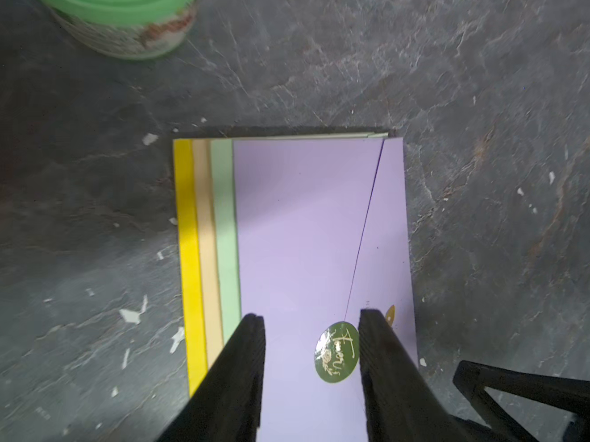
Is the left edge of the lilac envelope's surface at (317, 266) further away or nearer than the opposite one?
nearer

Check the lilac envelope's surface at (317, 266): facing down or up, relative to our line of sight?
down

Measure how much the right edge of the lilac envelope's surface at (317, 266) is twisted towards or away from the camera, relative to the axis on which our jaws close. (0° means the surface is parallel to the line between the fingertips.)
away from the camera by 24°

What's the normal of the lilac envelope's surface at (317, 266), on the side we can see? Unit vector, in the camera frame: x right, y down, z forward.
(0.36, 0.11, -0.93)

